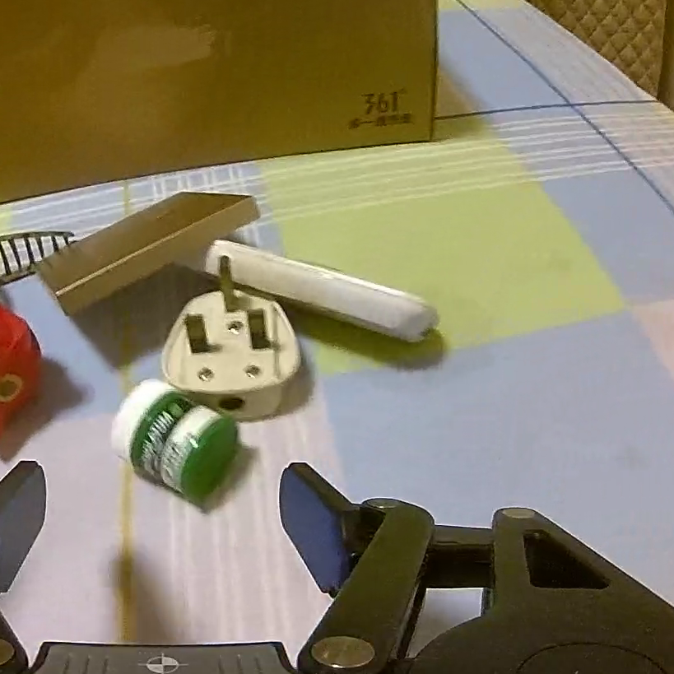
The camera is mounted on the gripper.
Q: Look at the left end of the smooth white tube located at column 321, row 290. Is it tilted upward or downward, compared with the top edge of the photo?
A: up
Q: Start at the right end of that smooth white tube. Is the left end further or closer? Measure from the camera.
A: further
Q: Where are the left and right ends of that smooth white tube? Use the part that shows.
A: column 205, row 252 and column 435, row 330
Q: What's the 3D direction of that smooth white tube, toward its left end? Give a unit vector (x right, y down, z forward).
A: [-0.93, -0.33, 0.18]
